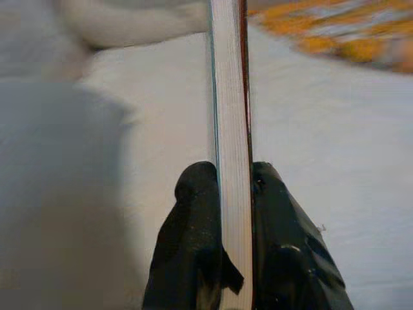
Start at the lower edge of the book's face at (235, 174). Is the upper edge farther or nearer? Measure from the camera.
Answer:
Farther
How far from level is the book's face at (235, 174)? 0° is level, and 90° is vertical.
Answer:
30 degrees
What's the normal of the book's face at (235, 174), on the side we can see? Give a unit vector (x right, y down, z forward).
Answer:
(-0.02, -0.35, -0.94)
